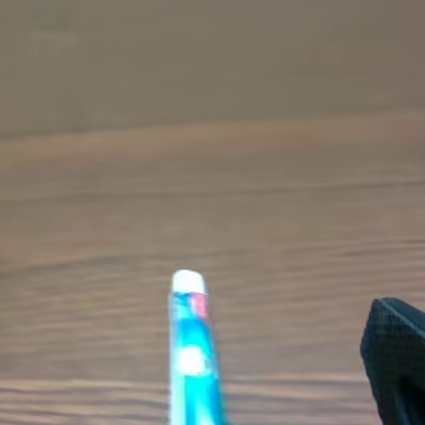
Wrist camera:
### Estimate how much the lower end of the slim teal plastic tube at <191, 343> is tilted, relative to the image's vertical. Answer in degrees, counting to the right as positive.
3

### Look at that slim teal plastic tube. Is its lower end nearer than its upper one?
Yes.

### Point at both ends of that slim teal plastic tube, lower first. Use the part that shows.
<195, 424> and <187, 270>

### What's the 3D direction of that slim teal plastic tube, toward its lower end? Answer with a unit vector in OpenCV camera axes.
(0.07, 0.61, -0.79)

